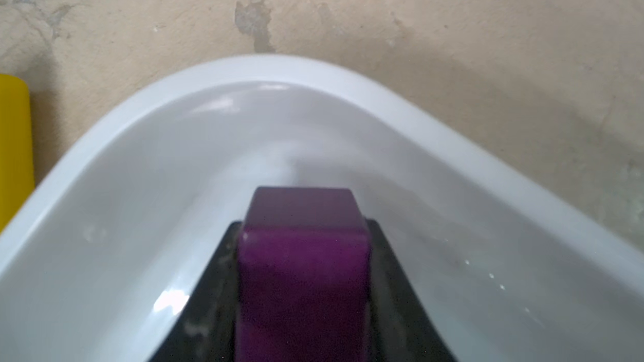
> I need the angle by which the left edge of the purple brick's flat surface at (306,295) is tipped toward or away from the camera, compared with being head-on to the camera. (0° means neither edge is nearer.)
Toward the camera by 2°
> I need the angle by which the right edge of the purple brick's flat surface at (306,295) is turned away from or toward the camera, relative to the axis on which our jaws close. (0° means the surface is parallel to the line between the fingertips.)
Away from the camera by 1°
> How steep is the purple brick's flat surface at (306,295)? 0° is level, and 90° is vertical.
21°
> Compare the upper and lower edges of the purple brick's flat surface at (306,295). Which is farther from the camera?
The lower edge
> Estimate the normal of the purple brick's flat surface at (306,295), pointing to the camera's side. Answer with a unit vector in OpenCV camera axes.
(0.07, 0.34, -0.94)
